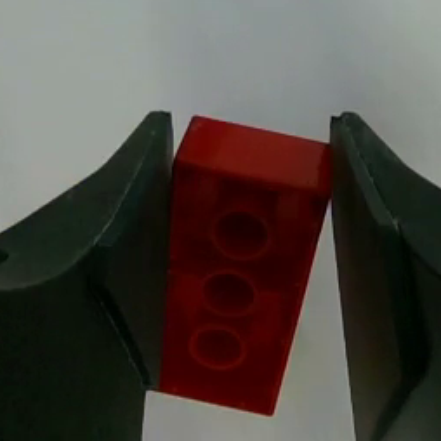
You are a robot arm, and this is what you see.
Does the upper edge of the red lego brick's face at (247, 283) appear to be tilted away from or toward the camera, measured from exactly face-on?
Toward
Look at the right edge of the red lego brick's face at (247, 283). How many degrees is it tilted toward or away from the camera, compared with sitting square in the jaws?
Toward by 4°
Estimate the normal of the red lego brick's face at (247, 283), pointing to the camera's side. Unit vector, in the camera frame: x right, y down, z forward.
(-0.11, 0.55, -0.82)
